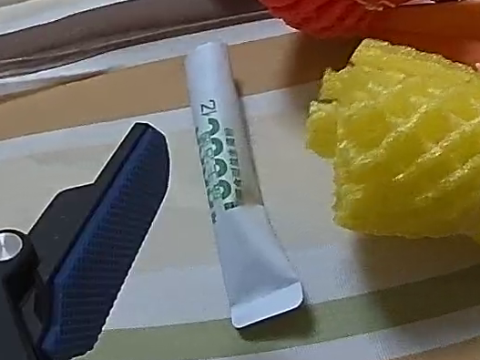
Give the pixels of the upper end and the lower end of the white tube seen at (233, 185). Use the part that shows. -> (202, 43) and (272, 323)
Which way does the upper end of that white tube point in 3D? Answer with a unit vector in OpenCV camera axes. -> (-0.22, -0.91, 0.35)
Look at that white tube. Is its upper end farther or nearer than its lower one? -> farther
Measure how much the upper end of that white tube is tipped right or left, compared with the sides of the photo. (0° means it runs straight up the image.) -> 14° left
